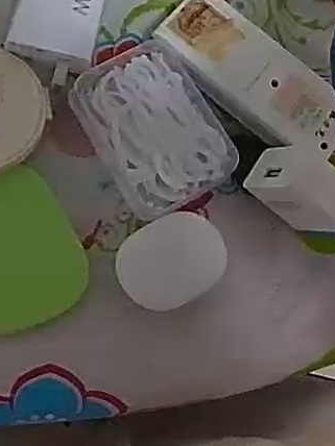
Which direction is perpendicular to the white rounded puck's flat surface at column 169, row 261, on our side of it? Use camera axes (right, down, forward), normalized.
(0.19, -0.10, -0.98)
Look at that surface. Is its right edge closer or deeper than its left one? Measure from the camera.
deeper
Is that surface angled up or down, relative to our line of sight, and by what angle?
2° up
